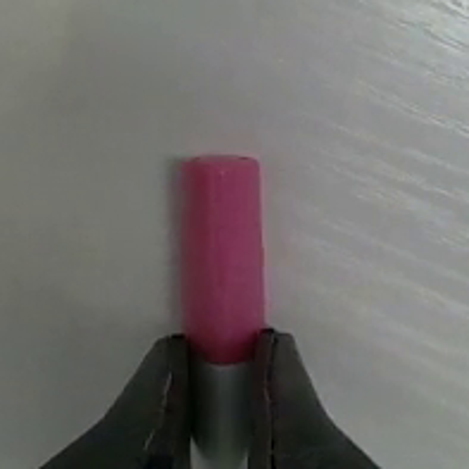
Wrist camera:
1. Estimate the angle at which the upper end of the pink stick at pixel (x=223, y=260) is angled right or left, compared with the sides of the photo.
Left by 2°
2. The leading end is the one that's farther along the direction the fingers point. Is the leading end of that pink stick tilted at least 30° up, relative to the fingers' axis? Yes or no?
Yes
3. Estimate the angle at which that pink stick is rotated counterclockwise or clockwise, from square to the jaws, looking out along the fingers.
Counterclockwise by 1°
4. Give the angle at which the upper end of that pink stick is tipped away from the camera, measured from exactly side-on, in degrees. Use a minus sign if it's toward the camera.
-8
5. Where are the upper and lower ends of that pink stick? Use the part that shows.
(x=219, y=158) and (x=226, y=363)
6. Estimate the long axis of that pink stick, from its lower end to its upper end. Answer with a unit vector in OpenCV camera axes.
[-0.03, -0.99, -0.11]
